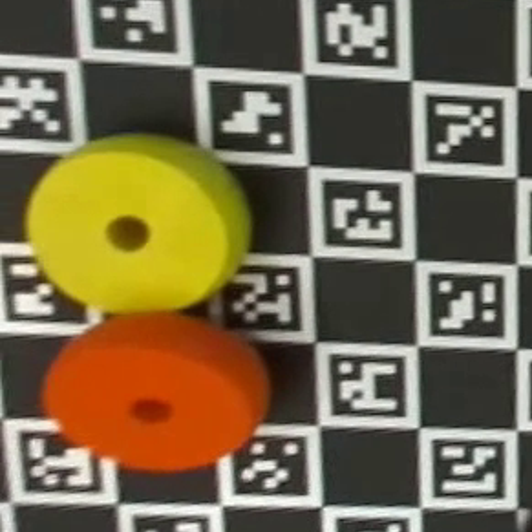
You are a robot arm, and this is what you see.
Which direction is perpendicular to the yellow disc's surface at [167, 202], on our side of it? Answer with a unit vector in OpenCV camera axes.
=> [-0.41, 0.39, -0.82]
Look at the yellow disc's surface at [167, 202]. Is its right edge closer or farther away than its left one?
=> Closer.
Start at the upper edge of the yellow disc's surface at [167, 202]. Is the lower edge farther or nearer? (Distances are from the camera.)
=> Farther.
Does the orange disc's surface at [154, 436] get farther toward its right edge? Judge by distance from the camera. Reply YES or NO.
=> NO
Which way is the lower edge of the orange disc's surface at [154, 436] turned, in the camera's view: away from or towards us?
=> Away.
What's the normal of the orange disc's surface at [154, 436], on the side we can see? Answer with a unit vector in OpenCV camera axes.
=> [-0.33, 0.61, -0.72]
